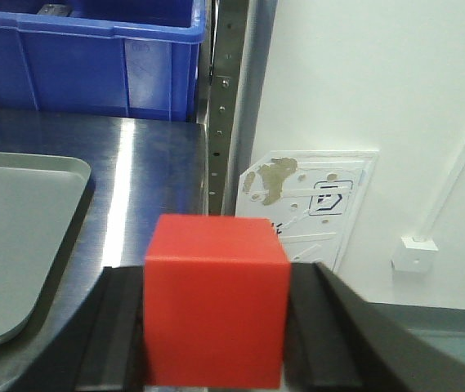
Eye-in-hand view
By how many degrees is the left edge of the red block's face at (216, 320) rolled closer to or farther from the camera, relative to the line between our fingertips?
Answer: Closer by 2°.
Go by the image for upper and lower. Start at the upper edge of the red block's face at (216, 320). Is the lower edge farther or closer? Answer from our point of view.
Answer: Farther.
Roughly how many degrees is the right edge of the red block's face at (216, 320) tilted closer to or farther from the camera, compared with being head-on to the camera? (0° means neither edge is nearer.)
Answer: Farther by 4°.
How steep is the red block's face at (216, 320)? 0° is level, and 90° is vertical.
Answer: 68°.
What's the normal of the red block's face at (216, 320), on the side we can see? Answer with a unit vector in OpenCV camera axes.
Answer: [0.10, 0.26, -0.96]
